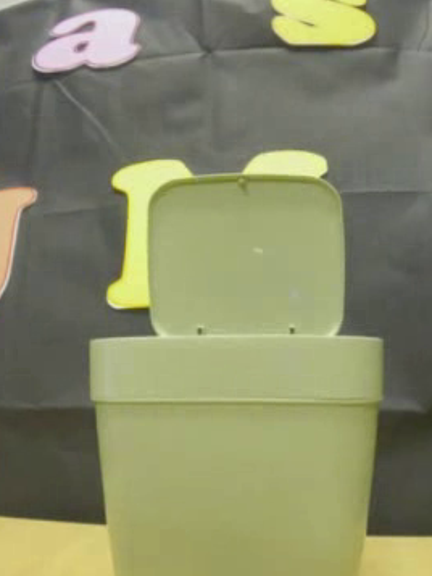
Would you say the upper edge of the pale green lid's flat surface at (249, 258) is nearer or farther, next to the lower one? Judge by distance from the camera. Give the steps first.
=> Normal (right, down, forward): [-0.12, -0.10, -0.99]
Result: farther
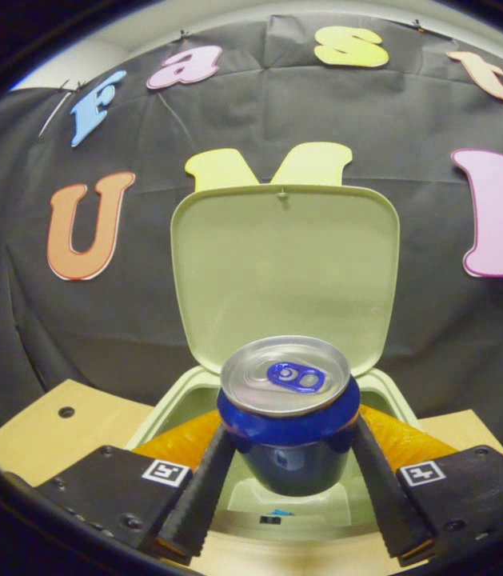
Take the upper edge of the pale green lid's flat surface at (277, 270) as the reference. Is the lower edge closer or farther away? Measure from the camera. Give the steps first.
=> Normal (right, down, forward): [-0.18, 0.27, -0.94]
Result: farther away
